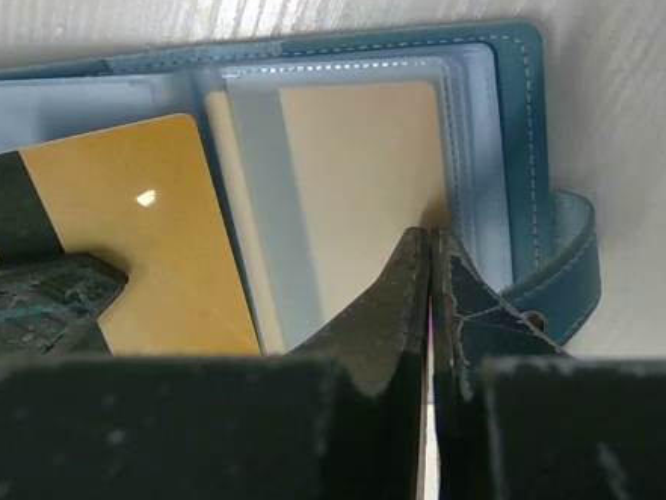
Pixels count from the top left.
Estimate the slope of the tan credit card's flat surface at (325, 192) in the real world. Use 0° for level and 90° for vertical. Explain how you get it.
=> Normal (right, down, forward): (-0.25, 0.48, -0.84)
Up: (-0.24, 0.50, -0.83)
Result: 1 deg
